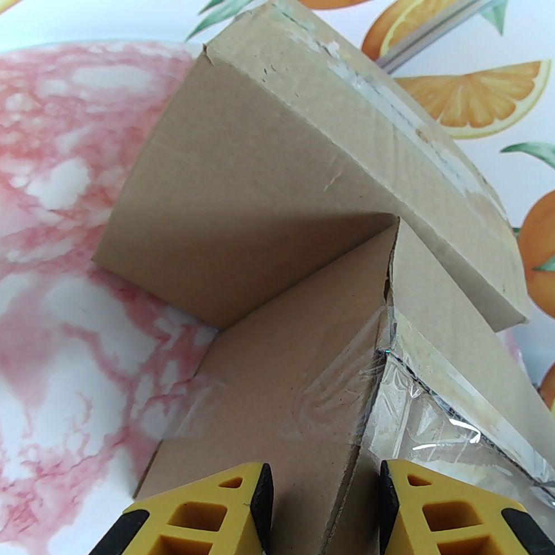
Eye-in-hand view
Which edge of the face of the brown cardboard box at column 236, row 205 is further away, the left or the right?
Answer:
left
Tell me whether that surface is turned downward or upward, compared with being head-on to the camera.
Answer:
down
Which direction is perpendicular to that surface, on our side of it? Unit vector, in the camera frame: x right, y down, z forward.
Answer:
[-0.16, 0.79, -0.59]
